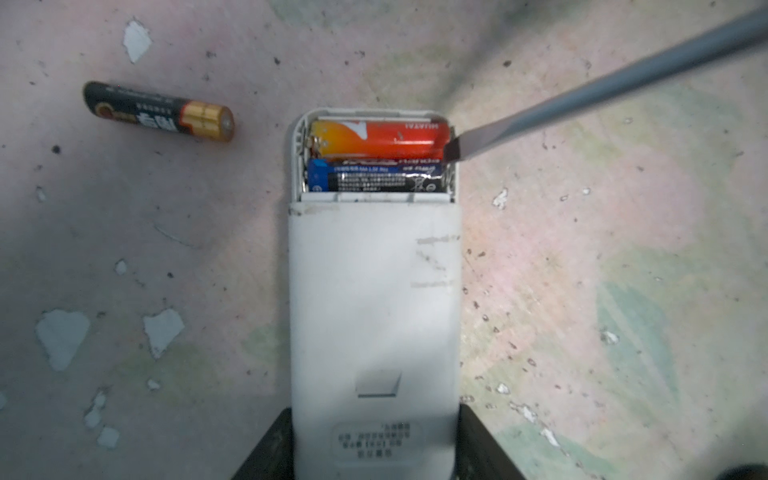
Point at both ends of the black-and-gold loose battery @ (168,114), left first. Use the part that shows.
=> (83,97) and (234,127)
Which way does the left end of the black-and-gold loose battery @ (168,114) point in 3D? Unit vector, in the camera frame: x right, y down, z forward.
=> x=-0.98, y=-0.18, z=-0.04
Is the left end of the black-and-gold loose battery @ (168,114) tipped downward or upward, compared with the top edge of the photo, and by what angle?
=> 11° up.
